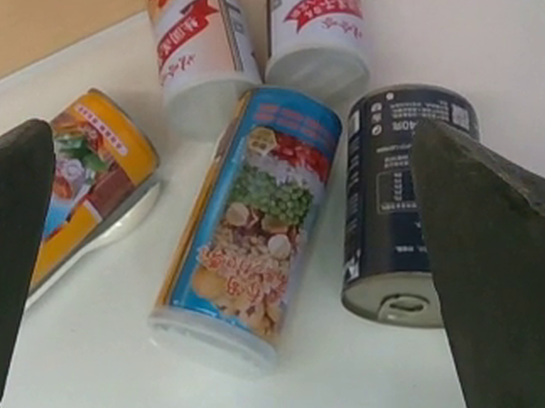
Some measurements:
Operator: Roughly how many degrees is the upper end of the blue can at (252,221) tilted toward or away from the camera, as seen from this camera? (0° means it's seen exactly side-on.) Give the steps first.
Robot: Ends: upper (295,91); lower (206,362)
Axis, lower to upper (right, down, forward): x=0.29, y=-0.87, z=0.39
Result: away by 22°
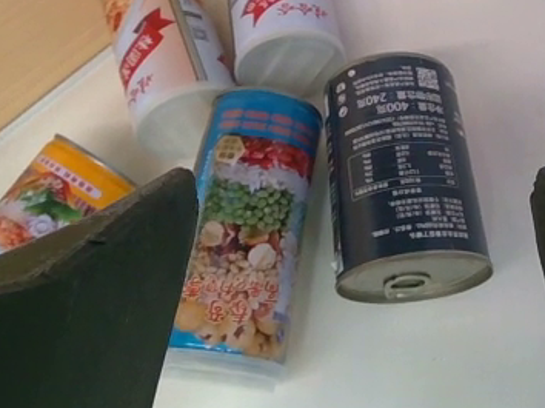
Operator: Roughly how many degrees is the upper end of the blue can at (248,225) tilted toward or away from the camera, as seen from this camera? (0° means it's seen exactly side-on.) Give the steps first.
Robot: Ends: upper (260,89); lower (236,373)
Axis, lower to upper (right, down, forward): x=0.05, y=-0.94, z=0.33
Result: away by 18°
